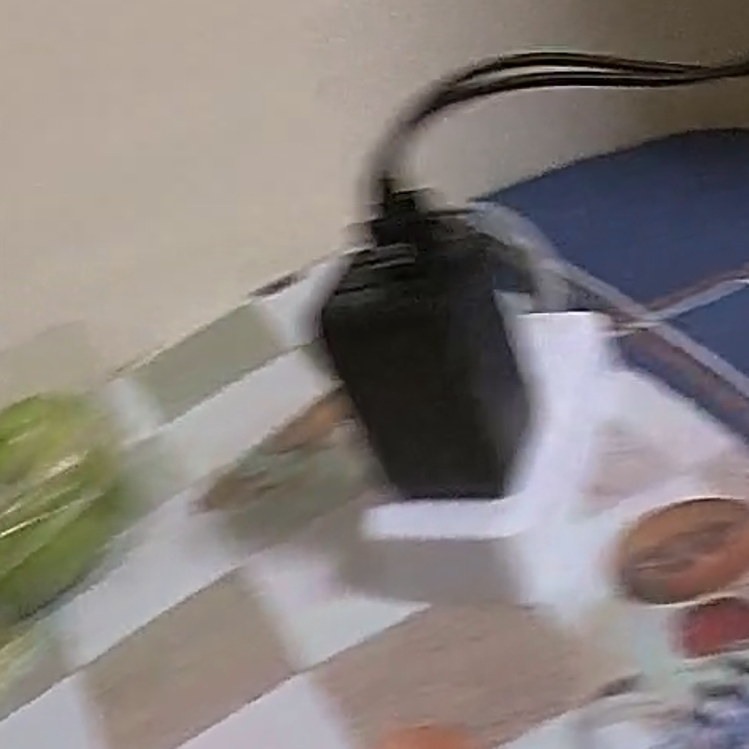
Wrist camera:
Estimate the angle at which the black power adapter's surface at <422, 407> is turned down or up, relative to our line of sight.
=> Down by 40 degrees
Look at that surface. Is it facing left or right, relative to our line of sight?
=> Left
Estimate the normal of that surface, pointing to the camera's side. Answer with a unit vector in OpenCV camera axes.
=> (-0.24, 0.60, -0.76)
